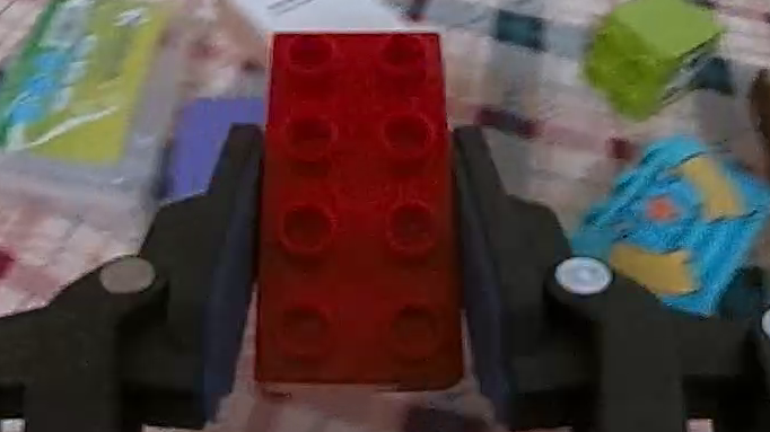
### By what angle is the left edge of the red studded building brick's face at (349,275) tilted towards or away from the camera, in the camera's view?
2 deg towards the camera

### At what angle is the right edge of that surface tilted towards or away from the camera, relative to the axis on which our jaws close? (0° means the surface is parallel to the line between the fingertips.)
1 deg away from the camera

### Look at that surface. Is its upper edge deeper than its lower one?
yes

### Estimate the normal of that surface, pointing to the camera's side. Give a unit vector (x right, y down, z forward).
(0.08, -0.27, -0.96)

